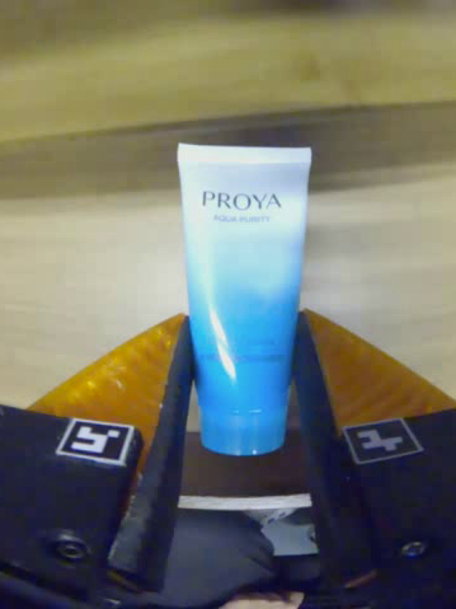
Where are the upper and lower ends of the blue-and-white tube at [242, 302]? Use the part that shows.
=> [243, 144] and [242, 455]
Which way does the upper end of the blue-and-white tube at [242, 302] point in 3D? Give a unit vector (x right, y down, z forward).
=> x=0.00, y=-0.94, z=-0.34
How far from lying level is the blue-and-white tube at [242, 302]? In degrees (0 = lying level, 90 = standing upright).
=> 21°.
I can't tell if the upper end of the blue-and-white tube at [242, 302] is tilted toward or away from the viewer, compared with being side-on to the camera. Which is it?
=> Toward the viewer.
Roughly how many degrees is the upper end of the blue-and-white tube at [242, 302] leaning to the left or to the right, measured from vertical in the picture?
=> 0°.
